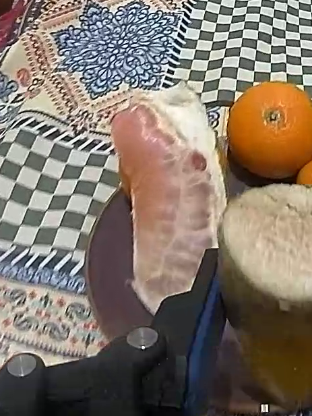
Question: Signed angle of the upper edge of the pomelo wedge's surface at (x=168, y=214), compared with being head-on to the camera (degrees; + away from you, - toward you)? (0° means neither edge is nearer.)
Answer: -2

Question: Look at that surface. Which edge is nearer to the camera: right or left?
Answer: Right

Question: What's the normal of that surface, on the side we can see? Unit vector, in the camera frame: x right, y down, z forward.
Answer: (-0.25, 0.02, -0.97)

